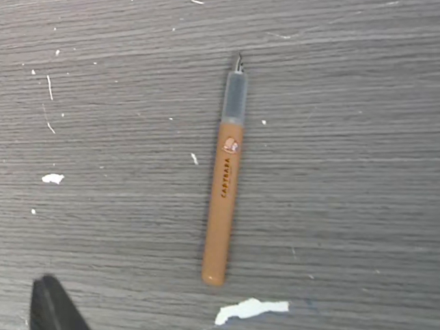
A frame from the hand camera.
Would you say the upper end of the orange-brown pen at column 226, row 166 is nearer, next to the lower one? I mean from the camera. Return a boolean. false
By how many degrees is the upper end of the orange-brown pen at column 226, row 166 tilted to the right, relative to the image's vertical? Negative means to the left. 7
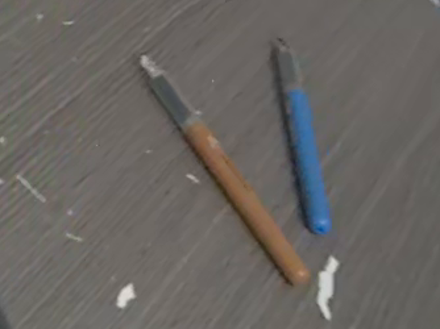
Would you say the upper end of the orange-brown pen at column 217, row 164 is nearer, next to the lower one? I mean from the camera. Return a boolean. false
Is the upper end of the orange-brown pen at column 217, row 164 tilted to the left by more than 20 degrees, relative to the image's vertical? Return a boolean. true
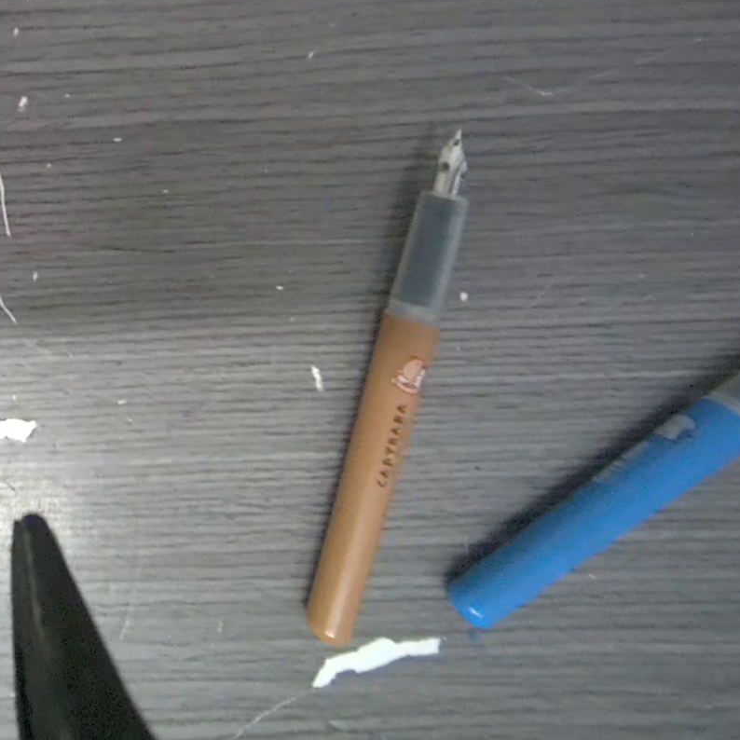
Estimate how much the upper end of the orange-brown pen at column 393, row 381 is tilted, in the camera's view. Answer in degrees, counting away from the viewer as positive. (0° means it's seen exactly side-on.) -7
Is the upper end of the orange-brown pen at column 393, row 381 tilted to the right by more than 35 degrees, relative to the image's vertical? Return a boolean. false
